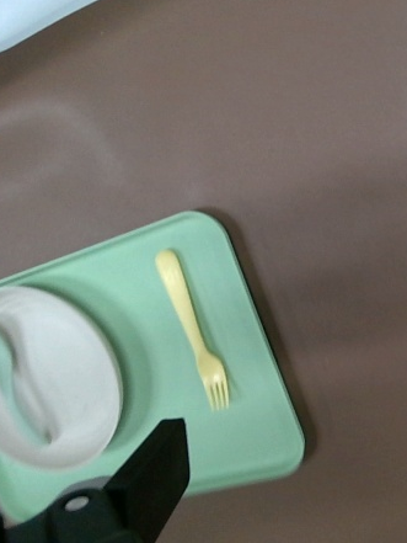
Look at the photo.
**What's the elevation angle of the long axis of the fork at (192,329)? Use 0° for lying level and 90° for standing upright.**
1 degree

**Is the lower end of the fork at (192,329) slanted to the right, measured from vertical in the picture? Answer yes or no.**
yes

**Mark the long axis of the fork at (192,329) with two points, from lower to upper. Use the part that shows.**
(225,407) and (160,251)

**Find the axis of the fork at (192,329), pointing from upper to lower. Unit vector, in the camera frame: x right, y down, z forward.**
x=0.36, y=0.93, z=0.05

